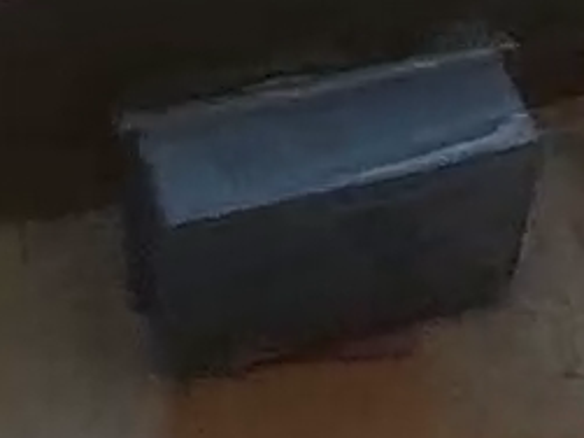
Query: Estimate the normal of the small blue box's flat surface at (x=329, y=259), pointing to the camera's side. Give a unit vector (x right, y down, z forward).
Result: x=0.28, y=0.73, z=-0.62
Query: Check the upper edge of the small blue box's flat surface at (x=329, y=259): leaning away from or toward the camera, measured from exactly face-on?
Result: Toward the camera
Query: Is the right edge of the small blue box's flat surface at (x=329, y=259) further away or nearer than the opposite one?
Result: Further away
